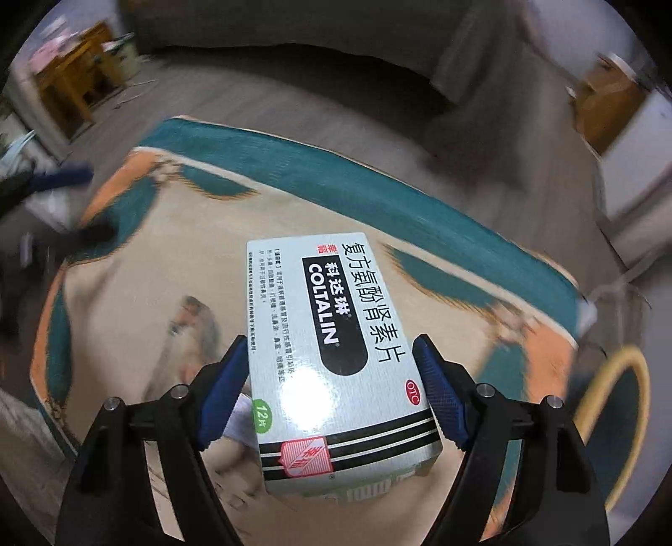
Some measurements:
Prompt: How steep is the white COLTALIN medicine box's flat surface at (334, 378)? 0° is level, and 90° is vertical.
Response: 25°

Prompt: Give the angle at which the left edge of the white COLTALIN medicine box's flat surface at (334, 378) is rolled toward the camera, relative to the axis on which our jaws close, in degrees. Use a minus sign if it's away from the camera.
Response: 6

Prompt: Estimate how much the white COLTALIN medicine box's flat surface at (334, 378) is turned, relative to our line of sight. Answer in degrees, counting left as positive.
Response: -6

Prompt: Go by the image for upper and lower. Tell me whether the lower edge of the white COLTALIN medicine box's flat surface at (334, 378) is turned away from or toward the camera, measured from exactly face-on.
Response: toward

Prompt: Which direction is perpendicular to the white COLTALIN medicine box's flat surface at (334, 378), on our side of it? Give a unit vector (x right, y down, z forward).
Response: (0.11, -0.63, -0.77)

